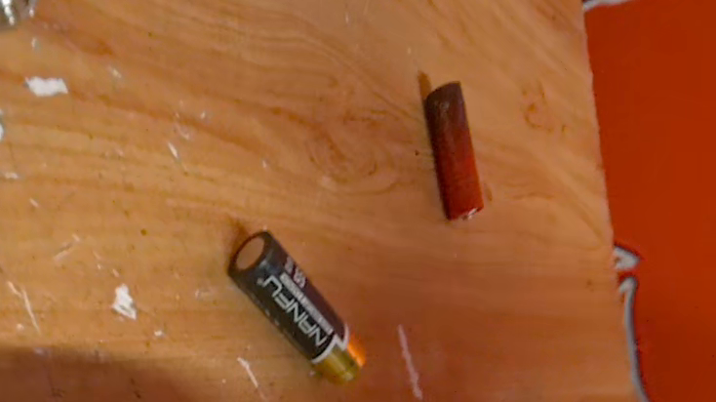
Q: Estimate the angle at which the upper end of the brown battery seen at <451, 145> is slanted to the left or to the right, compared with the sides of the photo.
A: 12° to the left
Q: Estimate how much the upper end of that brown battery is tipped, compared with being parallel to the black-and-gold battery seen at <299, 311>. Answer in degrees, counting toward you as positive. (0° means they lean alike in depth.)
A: -44
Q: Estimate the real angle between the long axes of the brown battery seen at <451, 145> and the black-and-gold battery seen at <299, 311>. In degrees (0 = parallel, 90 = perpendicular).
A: 46°
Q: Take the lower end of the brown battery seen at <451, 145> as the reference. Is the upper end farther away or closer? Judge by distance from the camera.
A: farther away
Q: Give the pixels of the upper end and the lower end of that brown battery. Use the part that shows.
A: <436, 68> and <466, 217>
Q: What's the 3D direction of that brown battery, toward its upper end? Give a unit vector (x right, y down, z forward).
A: [-0.29, -0.94, 0.20]
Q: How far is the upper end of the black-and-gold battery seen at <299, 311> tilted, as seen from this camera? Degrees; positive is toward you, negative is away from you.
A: 34
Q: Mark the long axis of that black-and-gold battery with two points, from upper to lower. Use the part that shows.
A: <242, 244> and <354, 377>
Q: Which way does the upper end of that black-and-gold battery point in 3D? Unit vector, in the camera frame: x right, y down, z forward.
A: [-0.53, -0.68, -0.50]
